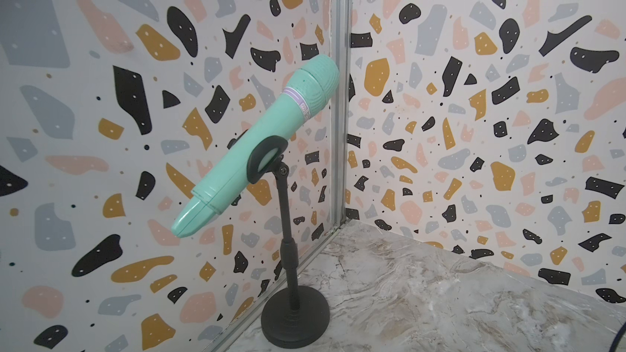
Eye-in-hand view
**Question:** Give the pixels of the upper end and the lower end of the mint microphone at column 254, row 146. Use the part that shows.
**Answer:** column 332, row 60 and column 174, row 234

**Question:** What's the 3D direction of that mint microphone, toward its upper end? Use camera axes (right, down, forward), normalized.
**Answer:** x=0.63, y=-0.72, z=0.28

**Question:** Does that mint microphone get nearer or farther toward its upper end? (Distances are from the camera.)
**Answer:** farther

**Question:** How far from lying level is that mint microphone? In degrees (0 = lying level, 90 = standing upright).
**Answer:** 32°

